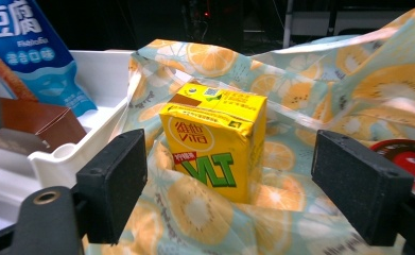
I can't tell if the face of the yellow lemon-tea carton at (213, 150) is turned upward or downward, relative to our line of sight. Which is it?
Downward

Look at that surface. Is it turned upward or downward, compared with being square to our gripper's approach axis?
Downward

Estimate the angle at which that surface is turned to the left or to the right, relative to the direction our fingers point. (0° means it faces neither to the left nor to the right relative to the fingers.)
29 degrees to the left

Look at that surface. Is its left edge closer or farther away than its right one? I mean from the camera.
Farther away

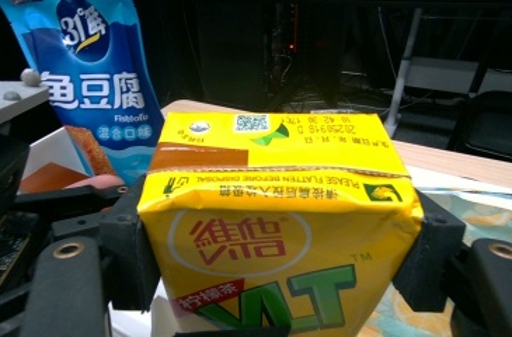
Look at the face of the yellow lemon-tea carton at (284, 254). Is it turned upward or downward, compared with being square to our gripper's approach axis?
Downward

